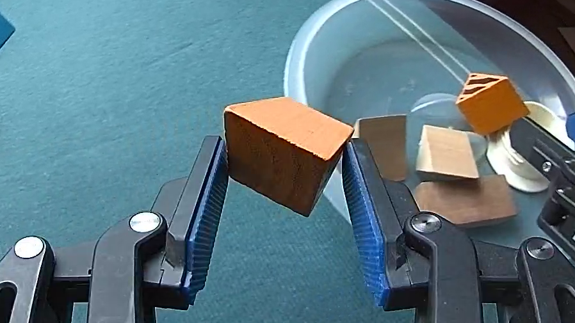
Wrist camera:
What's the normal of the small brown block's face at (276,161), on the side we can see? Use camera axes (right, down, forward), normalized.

x=-0.42, y=0.69, z=-0.59

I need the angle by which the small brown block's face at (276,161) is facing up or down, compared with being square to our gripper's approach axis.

down by 17 degrees

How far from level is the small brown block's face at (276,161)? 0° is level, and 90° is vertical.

83 degrees

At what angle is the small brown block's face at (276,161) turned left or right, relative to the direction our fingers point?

left by 27 degrees

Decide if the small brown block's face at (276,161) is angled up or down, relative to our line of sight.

down

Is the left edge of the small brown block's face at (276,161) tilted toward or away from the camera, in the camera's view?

away

